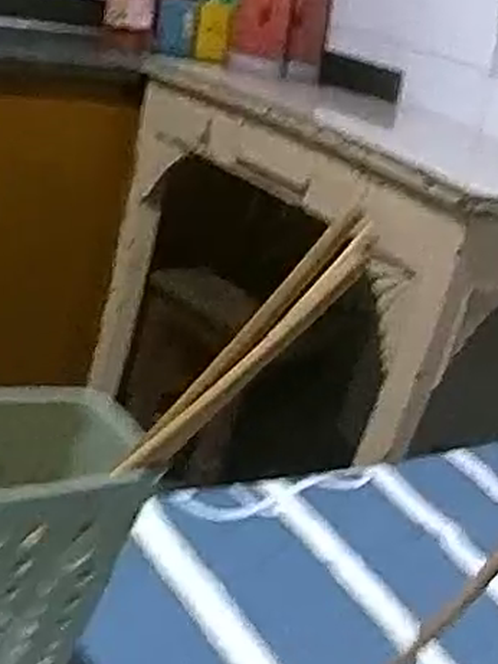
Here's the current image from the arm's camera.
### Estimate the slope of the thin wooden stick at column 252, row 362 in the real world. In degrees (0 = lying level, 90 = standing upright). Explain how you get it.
Ends: right column 376, row 237; left column 119, row 481
Axis, left to right (right, down, forward): [0.71, -0.65, -0.25]
Up: [0.30, -0.89, -0.33]
Result: 62°

